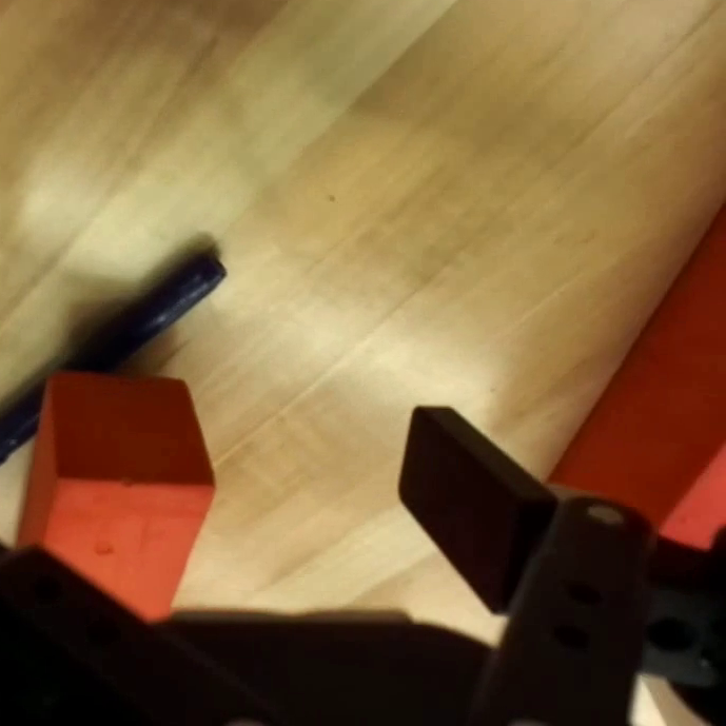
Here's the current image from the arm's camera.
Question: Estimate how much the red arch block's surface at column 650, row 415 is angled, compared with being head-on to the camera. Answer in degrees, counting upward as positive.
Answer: 6

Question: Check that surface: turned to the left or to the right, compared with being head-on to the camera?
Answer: Left.

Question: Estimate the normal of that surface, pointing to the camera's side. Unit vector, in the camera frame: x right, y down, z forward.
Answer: x=-0.91, y=-0.09, z=-0.40

